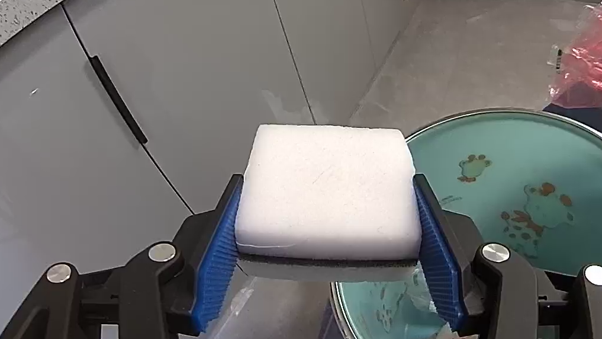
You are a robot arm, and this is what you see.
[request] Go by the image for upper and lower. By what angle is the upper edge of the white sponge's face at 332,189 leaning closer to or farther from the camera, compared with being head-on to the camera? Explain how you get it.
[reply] Normal (right, down, forward): x=-0.03, y=-0.70, z=-0.71
Result: farther by 41°
